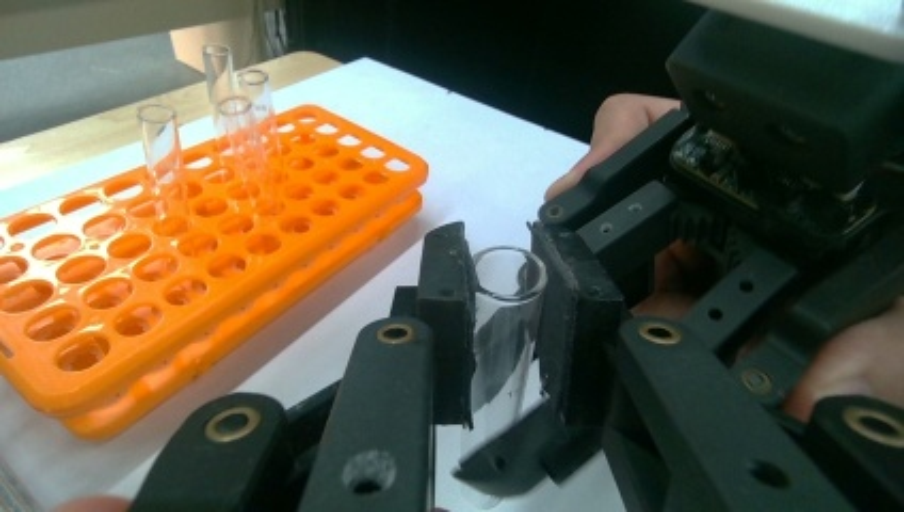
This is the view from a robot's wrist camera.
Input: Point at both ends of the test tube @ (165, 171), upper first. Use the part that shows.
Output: (156, 105) and (174, 233)
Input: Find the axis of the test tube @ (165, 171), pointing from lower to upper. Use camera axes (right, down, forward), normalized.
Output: (0.37, -0.54, -0.75)
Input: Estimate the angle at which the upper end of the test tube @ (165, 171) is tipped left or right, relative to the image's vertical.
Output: left by 8°
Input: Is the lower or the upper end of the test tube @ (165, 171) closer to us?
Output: the upper end
